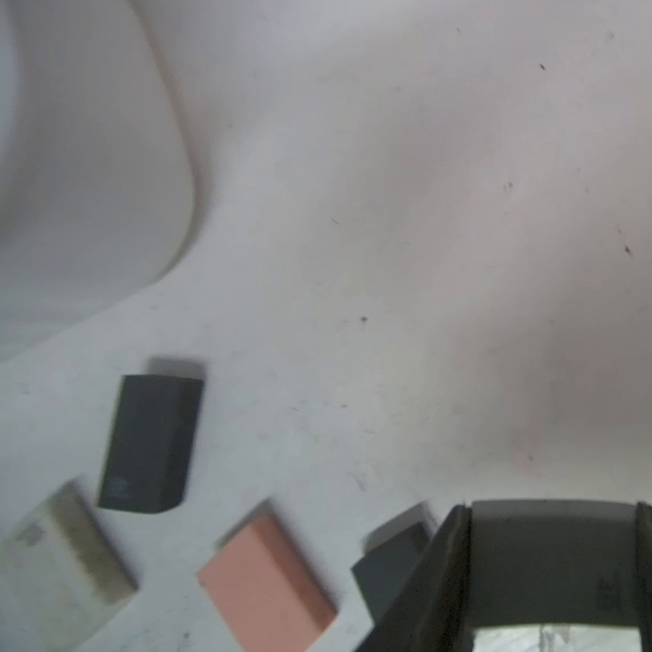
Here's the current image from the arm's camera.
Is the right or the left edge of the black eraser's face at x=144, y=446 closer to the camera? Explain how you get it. Normal (right, down, forward): [-0.47, -0.09, -0.88]
Result: Right.
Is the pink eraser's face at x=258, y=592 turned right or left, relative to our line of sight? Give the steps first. Normal (right, down, forward): [-0.51, -0.07, -0.86]
Result: Left.
